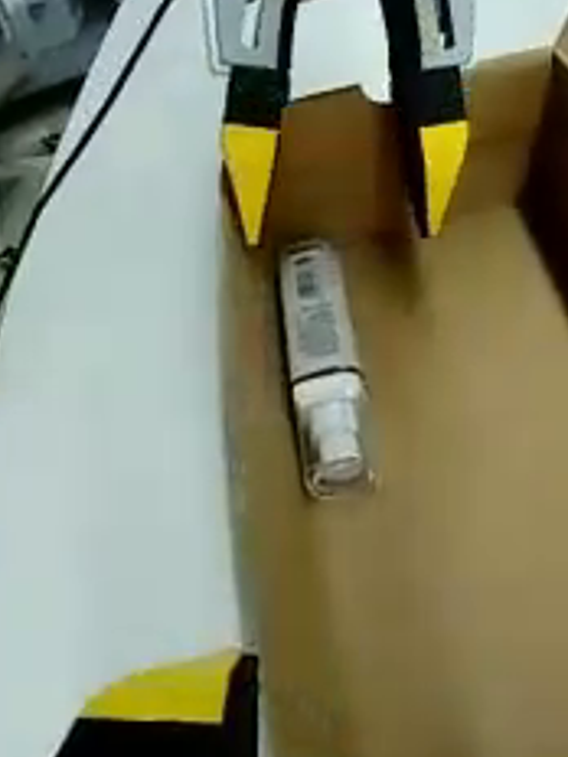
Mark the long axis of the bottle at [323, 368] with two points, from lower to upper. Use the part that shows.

[344, 494] and [305, 242]

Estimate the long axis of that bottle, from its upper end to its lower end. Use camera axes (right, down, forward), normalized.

[0.10, 0.84, -0.54]

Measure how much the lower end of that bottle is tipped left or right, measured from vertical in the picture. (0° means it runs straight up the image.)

9 degrees right

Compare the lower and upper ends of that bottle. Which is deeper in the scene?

upper

